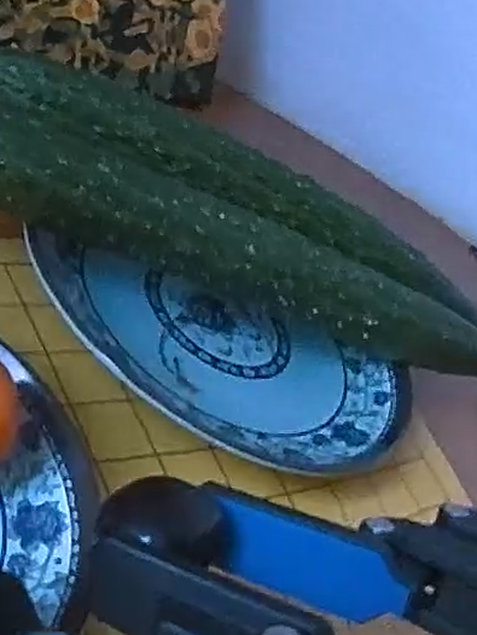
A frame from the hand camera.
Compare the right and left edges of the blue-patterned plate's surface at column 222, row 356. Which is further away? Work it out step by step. Normal (right, down, forward): x=0.49, y=-0.72, z=-0.49
Result: right
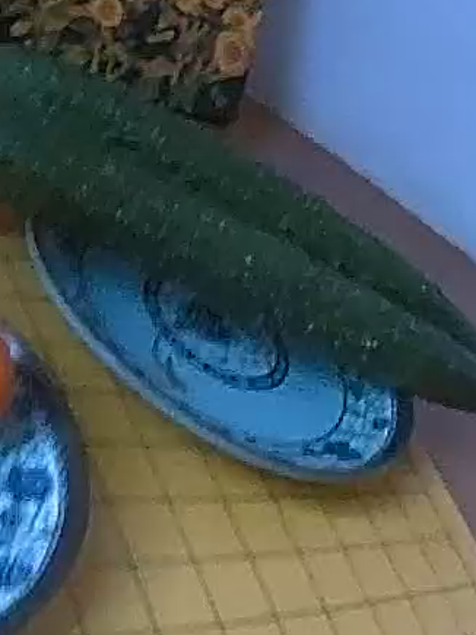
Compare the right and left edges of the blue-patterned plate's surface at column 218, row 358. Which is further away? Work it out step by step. Normal (right, down, forward): x=0.52, y=-0.72, z=-0.46
Result: right
